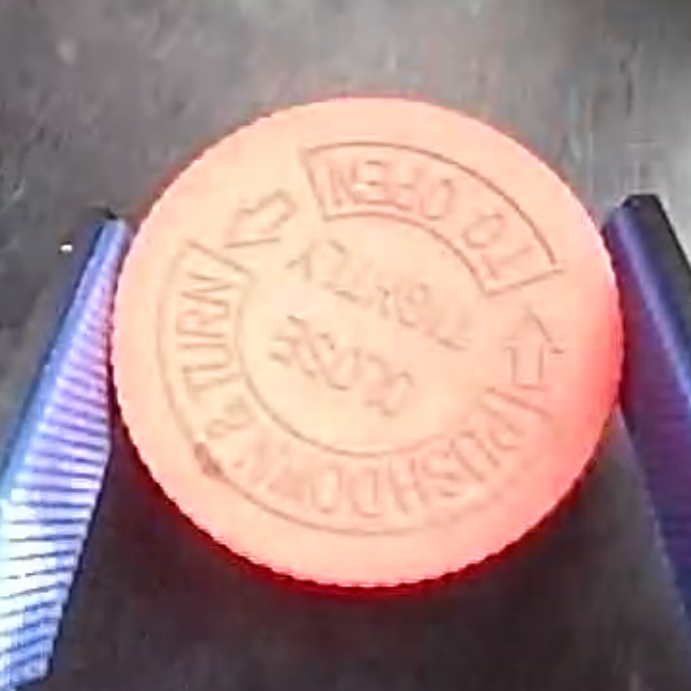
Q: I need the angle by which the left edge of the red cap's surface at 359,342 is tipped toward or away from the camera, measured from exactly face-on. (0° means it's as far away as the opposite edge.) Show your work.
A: Normal (right, down, forward): x=-0.01, y=-0.26, z=-0.97
Result: 0 degrees.
